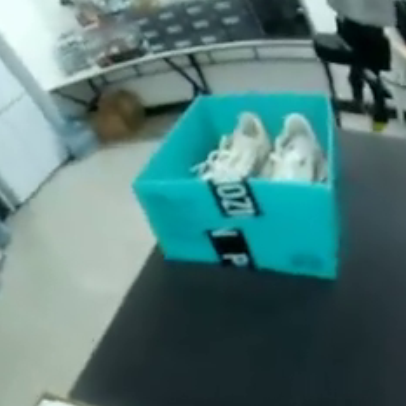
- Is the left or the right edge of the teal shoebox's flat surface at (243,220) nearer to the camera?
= the right edge
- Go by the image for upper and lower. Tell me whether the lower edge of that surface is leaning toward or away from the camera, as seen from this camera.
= away from the camera
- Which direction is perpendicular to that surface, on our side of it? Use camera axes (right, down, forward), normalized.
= x=-0.29, y=0.58, z=-0.76
